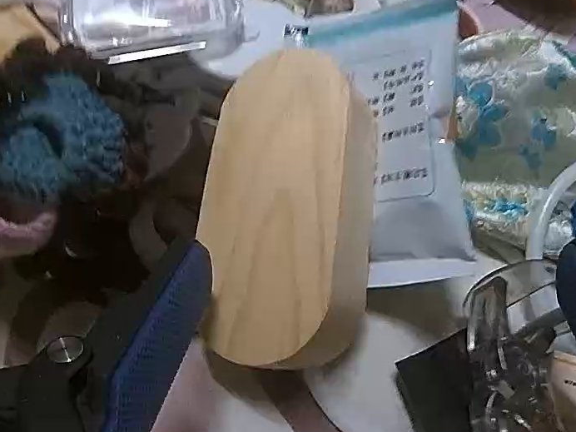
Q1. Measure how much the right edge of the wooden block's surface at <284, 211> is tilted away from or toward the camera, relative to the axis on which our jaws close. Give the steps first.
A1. Normal (right, down, forward): [-0.45, -0.27, -0.85]
Line between the fingertips: [0.98, 0.02, -0.18]
Result: toward by 17°

